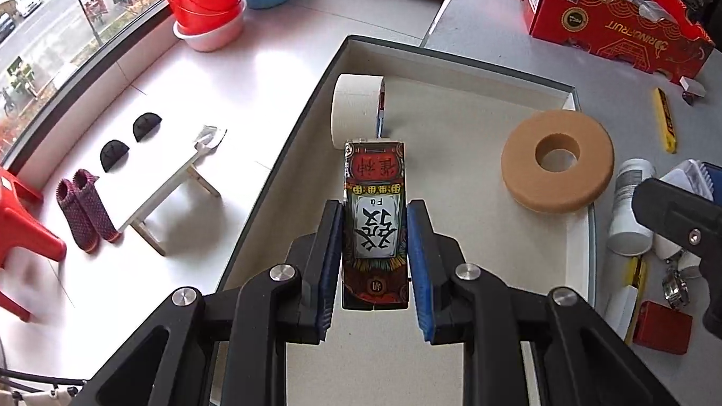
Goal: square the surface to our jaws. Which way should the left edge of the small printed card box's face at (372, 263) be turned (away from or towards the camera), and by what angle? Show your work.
Normal (right, down, forward): (-0.01, -0.13, -0.99)
Line between the fingertips: (1.00, 0.01, -0.02)
Result: turn it away from the camera by 1 degree
